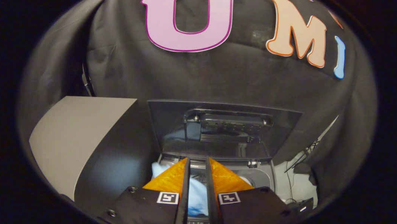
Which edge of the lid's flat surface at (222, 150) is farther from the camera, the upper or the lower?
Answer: Lower
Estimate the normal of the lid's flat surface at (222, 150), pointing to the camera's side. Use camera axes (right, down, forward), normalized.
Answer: [-0.13, 0.56, -0.81]
